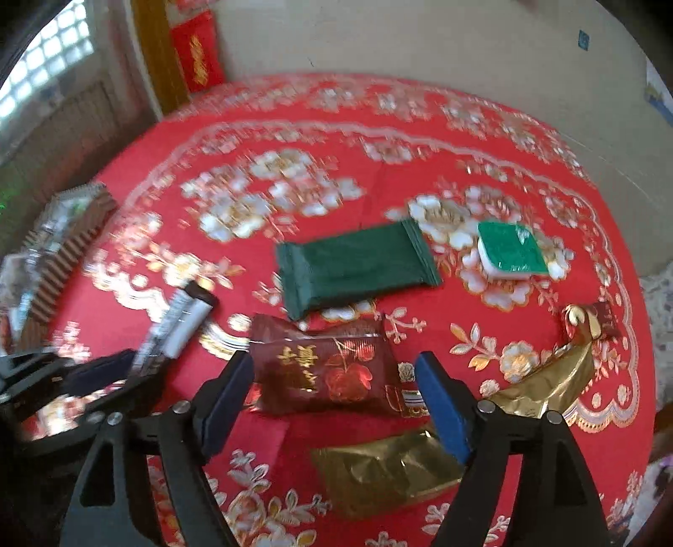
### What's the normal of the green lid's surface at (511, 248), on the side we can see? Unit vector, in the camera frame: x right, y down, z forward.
x=-0.04, y=-0.51, z=-0.86

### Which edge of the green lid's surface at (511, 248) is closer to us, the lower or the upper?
the lower edge

